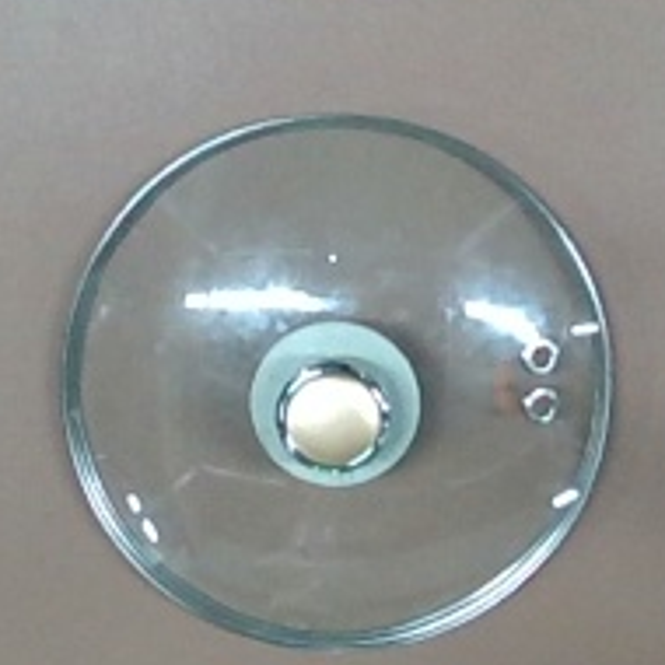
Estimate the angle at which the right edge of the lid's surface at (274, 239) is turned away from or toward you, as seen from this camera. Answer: Toward me by 4 degrees
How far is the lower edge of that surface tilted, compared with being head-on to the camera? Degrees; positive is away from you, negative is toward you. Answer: 6
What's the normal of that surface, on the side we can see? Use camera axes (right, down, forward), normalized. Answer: (-0.03, 0.17, -0.98)
